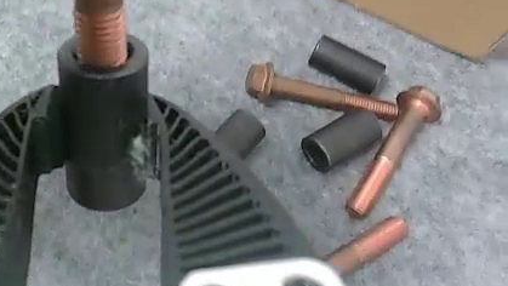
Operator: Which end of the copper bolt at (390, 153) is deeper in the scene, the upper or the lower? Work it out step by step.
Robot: Ends: lower (352, 217); upper (429, 90)
Axis, upper to lower (right, down, forward): [-0.56, 0.73, -0.39]
Result: the upper end
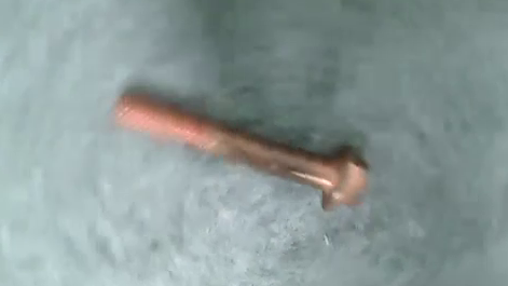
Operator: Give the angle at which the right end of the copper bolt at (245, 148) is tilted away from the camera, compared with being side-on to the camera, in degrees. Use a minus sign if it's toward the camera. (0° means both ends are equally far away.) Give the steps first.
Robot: Ends: right (365, 188); left (116, 105)
Axis, left to right (right, down, forward): [0.95, 0.31, 0.07]
Result: 4
